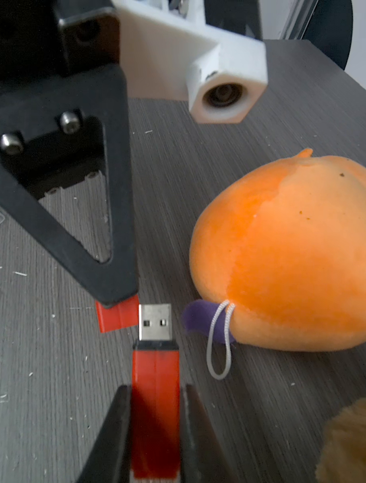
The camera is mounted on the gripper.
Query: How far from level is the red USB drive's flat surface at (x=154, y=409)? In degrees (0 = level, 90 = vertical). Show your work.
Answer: Normal (right, down, forward): x=0.09, y=-0.27, z=-0.96
Up: x=0.16, y=-0.60, z=-0.79
Result: 22 deg.
